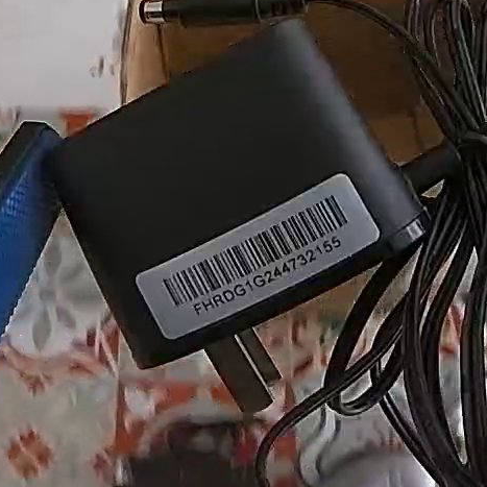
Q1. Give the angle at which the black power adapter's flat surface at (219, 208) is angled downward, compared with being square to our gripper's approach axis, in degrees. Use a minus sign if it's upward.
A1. -37

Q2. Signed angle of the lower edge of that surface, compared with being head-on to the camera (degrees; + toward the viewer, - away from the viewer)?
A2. 0

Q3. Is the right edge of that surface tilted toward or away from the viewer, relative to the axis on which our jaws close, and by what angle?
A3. toward the viewer by 9 degrees

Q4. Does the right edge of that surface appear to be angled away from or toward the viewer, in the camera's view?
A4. toward the viewer

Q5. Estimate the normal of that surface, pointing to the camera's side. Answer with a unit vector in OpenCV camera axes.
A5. x=-0.19, y=0.06, z=-0.98

